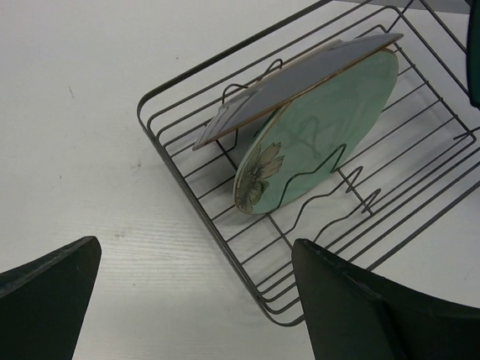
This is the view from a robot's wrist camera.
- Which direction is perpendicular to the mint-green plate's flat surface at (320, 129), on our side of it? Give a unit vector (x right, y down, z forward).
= [0.51, 0.68, -0.53]
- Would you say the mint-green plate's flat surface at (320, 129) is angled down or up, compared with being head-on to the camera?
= down
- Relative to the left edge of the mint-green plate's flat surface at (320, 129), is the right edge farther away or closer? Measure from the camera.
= farther away
